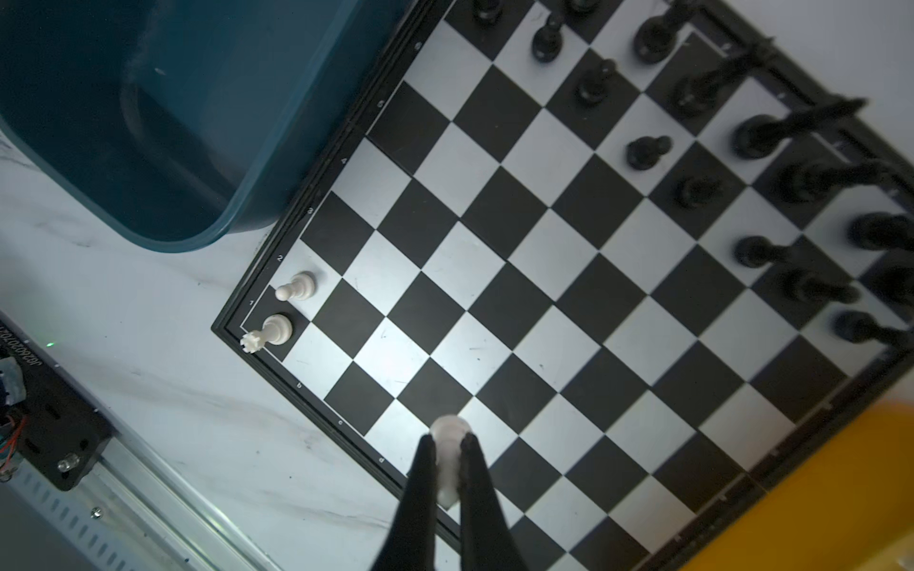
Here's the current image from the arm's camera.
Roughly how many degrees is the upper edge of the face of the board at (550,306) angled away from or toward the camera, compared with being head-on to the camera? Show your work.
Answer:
Normal (right, down, forward): [-0.09, 0.17, -0.98]
Result: toward by 13 degrees
